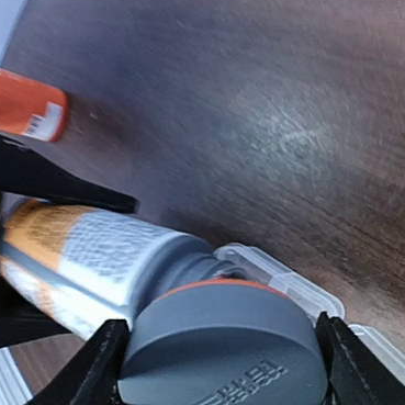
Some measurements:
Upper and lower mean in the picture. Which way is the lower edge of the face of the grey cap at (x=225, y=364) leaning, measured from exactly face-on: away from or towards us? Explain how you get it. Normal (right, down, forward): x=-0.05, y=0.32, z=-0.95
Result: away from us
